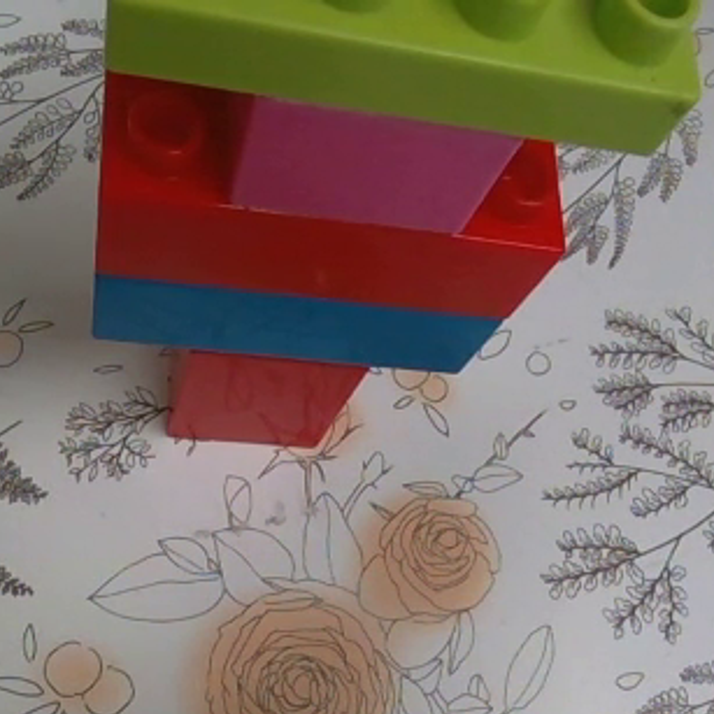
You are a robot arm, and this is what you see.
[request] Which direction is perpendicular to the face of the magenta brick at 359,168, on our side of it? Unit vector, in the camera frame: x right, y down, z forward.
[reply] (0.04, 0.86, -0.52)
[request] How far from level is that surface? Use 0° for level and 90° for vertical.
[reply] 86 deg
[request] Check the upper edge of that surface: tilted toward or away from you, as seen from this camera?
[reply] toward me
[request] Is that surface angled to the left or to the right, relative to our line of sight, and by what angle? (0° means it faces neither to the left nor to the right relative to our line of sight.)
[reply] 4 deg to the right
